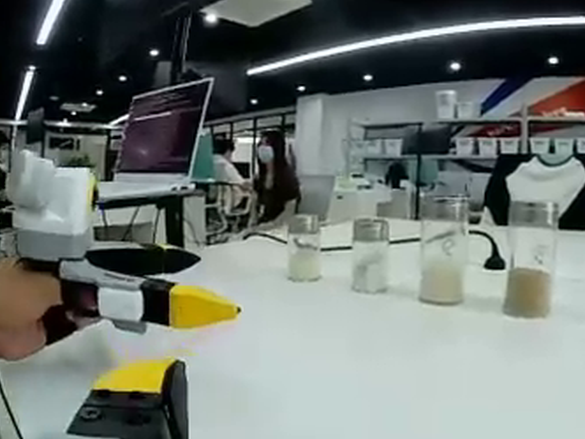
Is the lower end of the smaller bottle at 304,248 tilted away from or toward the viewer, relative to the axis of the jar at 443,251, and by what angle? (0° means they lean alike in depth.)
0 deg.
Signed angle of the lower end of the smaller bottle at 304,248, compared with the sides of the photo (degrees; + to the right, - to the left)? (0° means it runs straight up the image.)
-1
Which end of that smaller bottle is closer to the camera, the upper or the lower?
Upper.
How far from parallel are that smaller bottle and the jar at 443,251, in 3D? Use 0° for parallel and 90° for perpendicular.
3 deg.
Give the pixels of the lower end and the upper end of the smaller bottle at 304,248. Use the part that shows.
303,281 and 305,215
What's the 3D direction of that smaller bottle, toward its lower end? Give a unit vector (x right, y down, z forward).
[-0.04, 0.99, 0.10]
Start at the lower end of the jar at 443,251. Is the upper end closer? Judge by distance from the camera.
Yes.
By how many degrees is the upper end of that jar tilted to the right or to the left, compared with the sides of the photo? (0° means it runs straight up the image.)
Right by 1 deg.
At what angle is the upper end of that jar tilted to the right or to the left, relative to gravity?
Left by 1 deg.
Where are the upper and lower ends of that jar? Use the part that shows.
443,197 and 441,304
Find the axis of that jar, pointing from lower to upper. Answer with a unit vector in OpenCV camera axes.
[-0.02, -1.00, -0.09]
